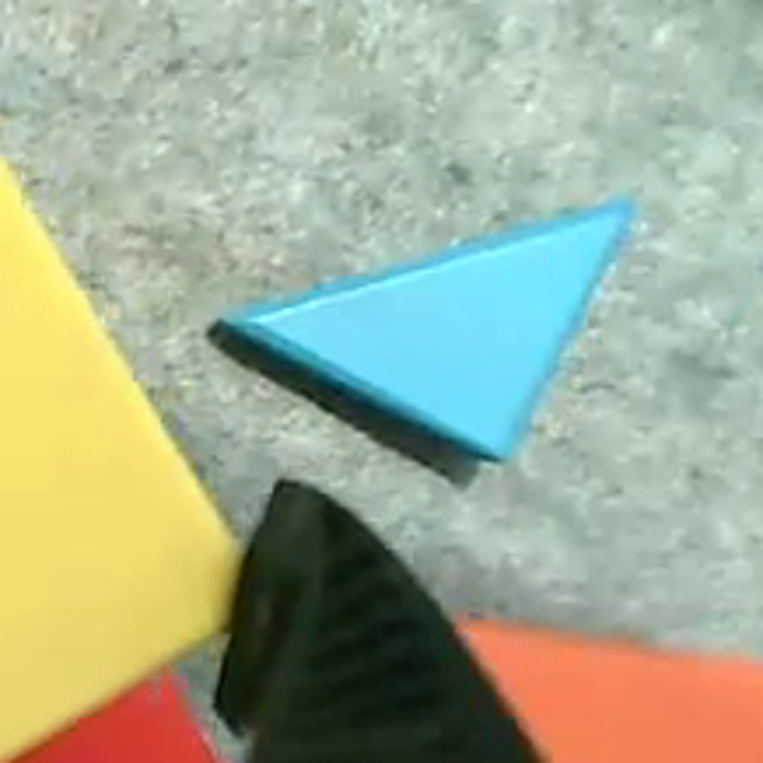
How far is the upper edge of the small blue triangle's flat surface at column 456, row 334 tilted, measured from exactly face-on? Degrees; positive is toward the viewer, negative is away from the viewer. -2
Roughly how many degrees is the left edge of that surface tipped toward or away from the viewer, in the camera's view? 18° toward the viewer
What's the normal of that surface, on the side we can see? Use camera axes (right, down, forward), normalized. (0.26, 0.00, -0.96)
